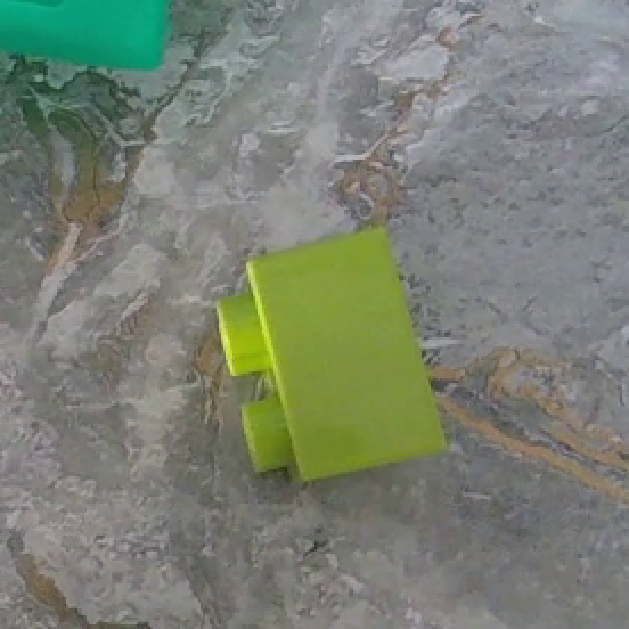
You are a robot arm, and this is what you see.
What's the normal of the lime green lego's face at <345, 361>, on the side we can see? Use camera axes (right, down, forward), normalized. [0.07, -0.21, -0.97]
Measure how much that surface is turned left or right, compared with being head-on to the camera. right by 6°
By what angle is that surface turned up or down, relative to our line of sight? up by 9°
